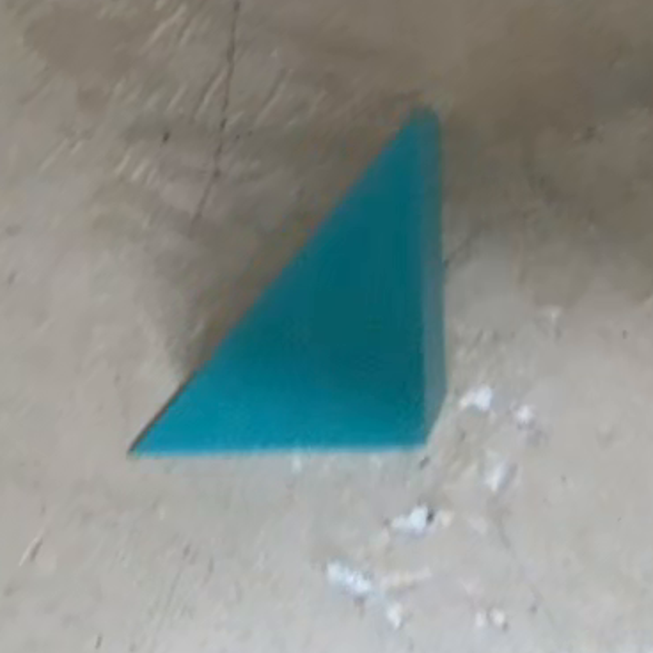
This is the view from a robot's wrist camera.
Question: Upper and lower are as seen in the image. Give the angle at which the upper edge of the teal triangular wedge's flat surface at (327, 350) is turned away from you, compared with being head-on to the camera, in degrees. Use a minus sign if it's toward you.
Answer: -8

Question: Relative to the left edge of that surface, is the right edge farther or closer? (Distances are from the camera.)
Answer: closer

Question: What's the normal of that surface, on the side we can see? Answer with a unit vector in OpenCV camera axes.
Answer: x=-0.18, y=0.12, z=-0.98

